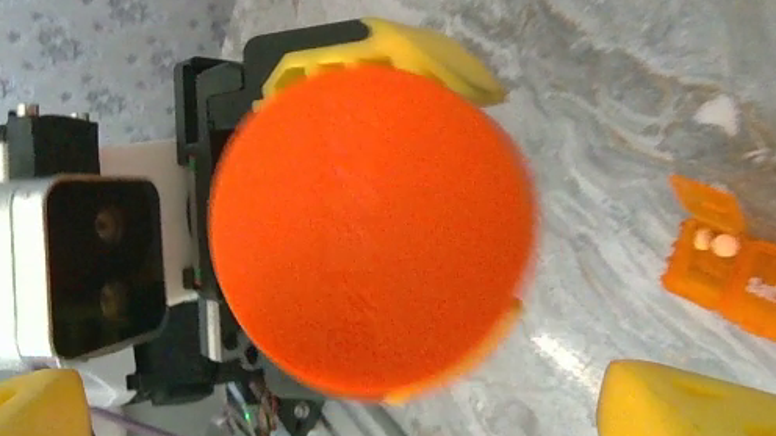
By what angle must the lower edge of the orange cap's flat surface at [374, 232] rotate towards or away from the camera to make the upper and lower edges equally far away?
turn it towards the camera by 3°
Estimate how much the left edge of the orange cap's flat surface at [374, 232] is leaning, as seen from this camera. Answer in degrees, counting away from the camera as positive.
13
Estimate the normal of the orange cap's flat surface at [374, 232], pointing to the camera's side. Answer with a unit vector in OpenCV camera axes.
x=-0.20, y=0.03, z=-0.98
